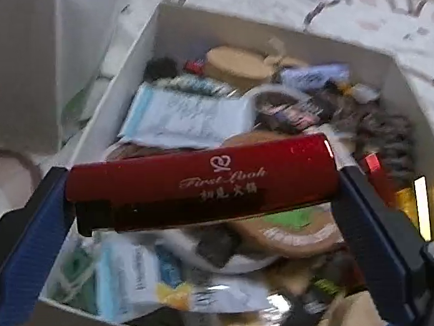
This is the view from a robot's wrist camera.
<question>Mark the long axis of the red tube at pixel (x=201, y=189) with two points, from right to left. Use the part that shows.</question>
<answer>(x=336, y=166) and (x=66, y=201)</answer>
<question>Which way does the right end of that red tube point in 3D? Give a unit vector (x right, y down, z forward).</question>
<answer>[0.99, -0.13, 0.06]</answer>
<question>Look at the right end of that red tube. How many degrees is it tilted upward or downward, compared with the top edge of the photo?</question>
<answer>7 deg up.</answer>
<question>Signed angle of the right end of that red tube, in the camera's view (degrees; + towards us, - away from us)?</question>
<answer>-1</answer>
